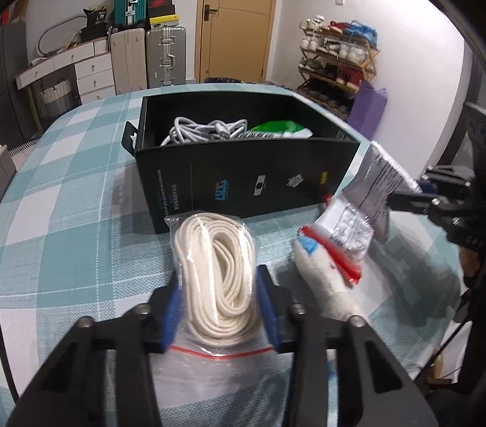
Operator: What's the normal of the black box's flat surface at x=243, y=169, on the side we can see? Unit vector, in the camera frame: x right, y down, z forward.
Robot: [0.35, 0.73, -0.59]
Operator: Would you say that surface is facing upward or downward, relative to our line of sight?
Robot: down
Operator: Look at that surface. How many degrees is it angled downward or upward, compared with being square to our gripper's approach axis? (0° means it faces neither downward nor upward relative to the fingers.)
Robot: 35 deg down
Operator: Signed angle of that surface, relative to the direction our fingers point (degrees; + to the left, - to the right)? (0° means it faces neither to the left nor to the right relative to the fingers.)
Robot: -20
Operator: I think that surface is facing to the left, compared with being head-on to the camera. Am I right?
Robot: no
